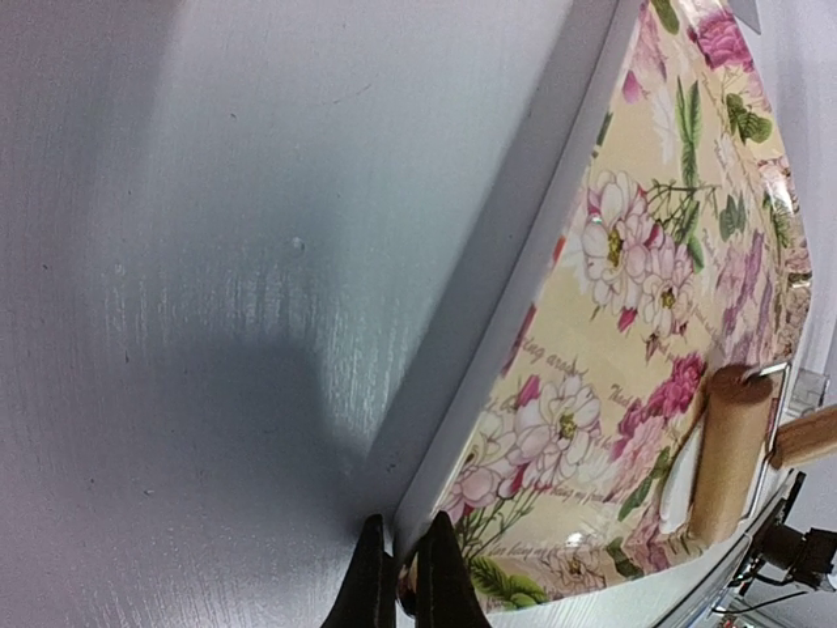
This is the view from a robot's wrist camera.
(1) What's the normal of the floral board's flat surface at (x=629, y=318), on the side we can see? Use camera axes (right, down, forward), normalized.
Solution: (0.50, 0.24, -0.83)
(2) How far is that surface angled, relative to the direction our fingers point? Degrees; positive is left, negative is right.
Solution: -29
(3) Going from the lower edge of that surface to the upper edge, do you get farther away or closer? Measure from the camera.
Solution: Closer.
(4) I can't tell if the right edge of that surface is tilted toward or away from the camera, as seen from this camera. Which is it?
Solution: Away.
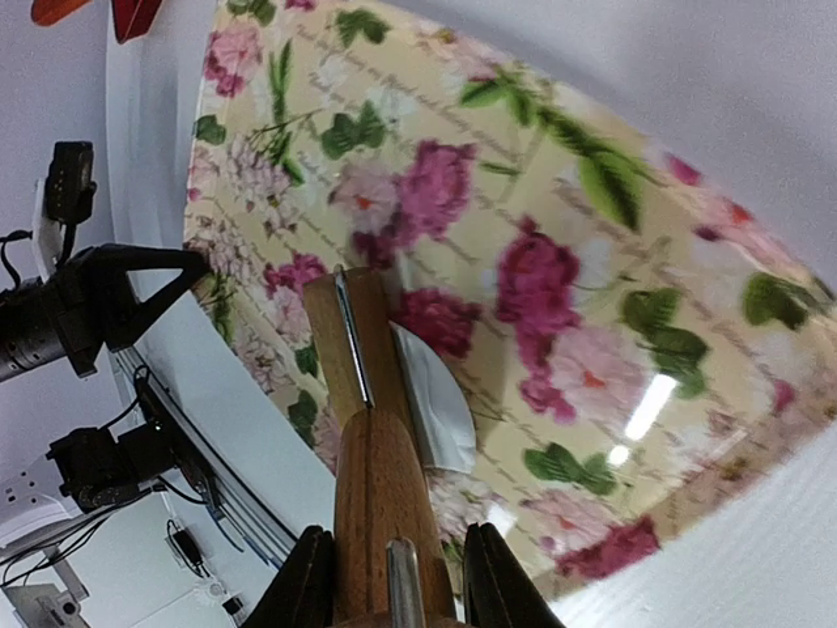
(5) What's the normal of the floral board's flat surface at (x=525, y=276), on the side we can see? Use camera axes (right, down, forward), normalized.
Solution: (-0.61, 0.33, -0.72)
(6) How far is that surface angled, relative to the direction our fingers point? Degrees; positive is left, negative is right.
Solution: 39
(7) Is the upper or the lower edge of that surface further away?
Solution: Lower.
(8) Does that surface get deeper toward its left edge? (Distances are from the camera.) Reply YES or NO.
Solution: YES
